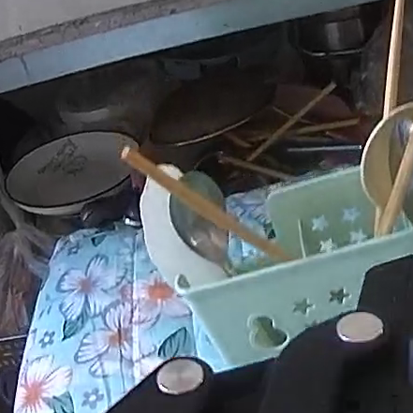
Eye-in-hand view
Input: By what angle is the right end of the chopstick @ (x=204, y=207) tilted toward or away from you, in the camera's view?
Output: 32° away from me
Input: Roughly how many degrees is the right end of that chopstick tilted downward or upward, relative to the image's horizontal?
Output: 33° downward
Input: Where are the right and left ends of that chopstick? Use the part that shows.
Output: (x=290, y=260) and (x=122, y=149)
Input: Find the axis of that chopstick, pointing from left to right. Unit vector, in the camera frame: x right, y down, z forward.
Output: x=0.72, y=0.45, z=0.52
